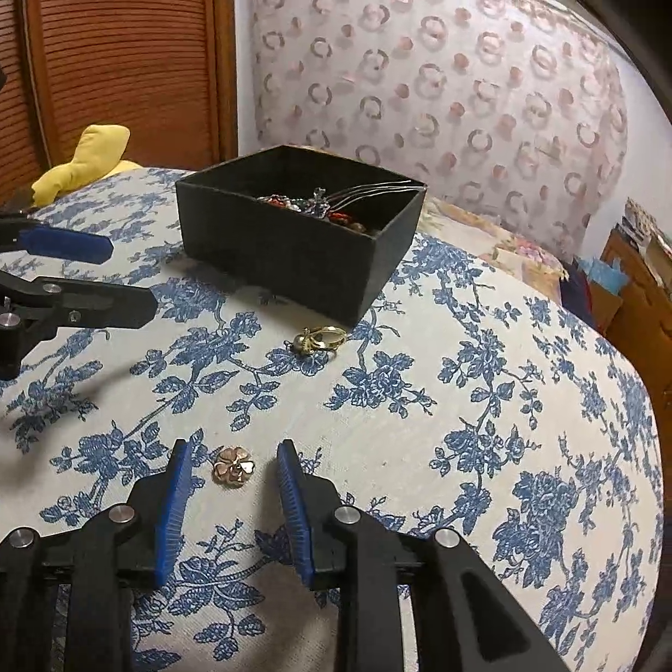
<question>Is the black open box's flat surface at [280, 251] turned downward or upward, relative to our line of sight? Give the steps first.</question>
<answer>Normal (right, down, forward): [-0.45, 0.58, -0.68]
Result: downward</answer>
